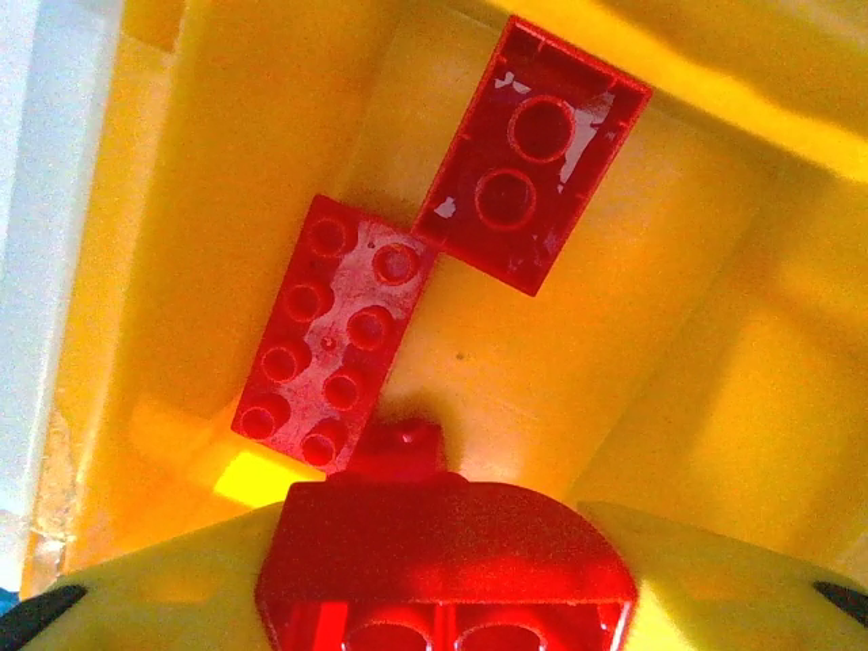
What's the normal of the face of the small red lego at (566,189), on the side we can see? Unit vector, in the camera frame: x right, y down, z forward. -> [-0.13, 0.34, -0.93]
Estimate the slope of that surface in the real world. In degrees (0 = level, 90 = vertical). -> 1 deg
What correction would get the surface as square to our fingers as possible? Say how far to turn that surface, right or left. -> turn it right by 7 deg
